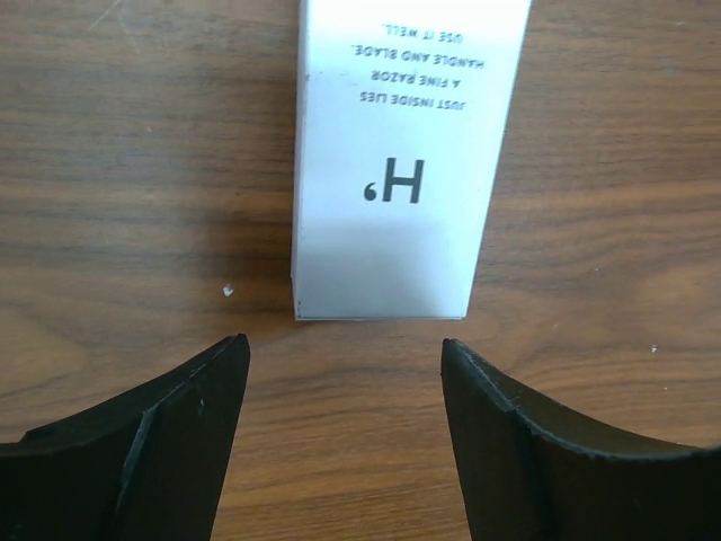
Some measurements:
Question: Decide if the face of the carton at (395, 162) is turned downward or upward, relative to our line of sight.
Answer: Downward

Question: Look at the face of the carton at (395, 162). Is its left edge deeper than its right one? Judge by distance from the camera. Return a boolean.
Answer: False

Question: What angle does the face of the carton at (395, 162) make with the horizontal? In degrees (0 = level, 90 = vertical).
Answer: 2 deg

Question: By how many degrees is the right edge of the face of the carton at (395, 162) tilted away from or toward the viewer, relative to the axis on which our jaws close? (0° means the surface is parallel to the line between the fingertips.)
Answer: Away from the viewer by 8 deg

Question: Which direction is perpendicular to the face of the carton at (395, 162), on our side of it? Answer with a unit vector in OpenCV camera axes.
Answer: [0.13, 0.41, -0.90]

